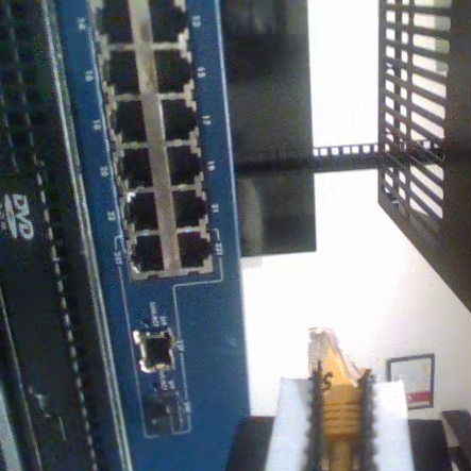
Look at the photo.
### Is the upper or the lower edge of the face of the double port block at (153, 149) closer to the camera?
The upper edge

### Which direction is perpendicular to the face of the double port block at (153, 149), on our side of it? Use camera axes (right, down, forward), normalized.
(0.07, 0.34, -0.94)

